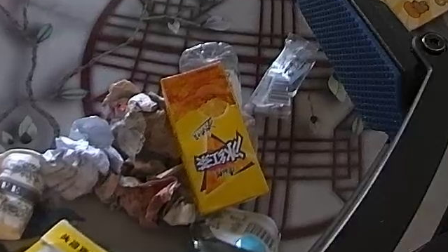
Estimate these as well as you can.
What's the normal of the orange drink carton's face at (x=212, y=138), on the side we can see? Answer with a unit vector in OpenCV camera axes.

x=0.06, y=-0.24, z=-0.97

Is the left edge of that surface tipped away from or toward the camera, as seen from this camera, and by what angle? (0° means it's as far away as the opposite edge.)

Toward by 2 degrees.

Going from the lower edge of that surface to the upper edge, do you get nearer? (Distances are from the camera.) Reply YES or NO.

NO

